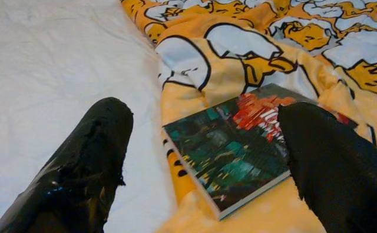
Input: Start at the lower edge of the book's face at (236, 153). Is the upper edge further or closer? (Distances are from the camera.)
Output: Further.
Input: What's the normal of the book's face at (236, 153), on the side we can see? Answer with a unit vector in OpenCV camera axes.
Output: x=-0.13, y=-0.79, z=-0.60
